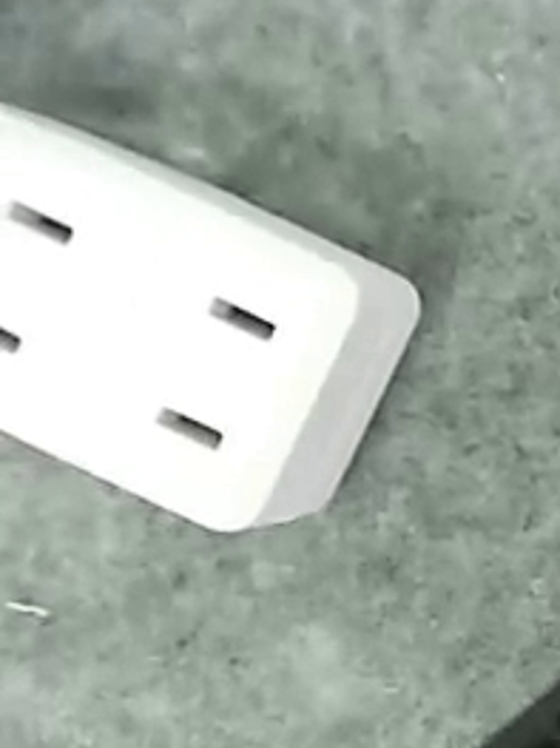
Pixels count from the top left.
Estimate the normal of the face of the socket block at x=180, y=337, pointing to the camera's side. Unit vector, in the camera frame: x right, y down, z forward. x=-0.38, y=-0.02, z=-0.93
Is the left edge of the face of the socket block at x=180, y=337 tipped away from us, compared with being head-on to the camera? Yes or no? Yes.
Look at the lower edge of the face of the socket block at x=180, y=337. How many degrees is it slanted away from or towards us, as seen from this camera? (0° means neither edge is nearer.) 3° towards.
